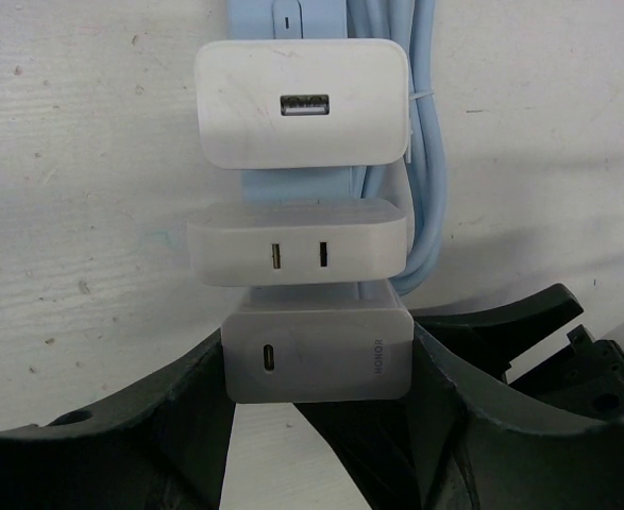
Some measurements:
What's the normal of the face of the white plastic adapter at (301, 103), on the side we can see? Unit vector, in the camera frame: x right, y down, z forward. x=0.02, y=0.18, z=-0.98
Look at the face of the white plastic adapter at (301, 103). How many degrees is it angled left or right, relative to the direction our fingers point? right by 7 deg
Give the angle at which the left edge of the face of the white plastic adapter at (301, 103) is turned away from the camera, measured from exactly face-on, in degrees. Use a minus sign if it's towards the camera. 0
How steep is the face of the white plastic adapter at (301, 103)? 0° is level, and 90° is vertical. 11 deg
